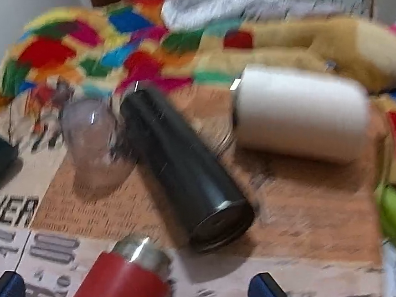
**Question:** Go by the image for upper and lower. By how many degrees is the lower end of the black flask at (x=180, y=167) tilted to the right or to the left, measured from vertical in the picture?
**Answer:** 36° right.

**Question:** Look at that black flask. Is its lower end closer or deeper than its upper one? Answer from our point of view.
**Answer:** Closer.

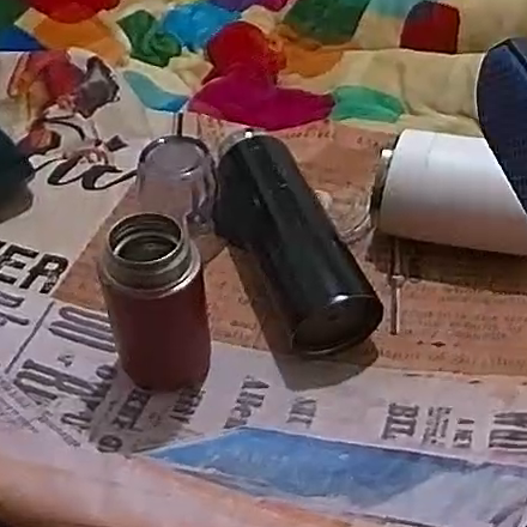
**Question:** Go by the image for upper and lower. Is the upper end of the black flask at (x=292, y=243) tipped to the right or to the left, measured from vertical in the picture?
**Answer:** Left.

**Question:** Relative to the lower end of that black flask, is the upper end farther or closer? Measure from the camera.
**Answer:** Farther.

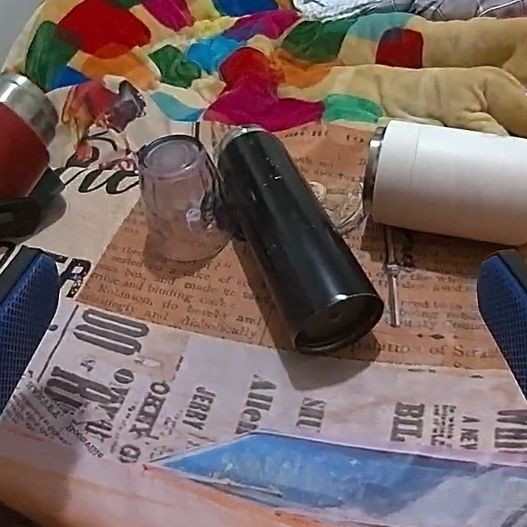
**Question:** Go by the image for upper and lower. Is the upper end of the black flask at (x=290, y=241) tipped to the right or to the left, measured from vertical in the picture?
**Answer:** Left.

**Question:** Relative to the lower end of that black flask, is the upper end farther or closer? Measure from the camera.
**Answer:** Farther.

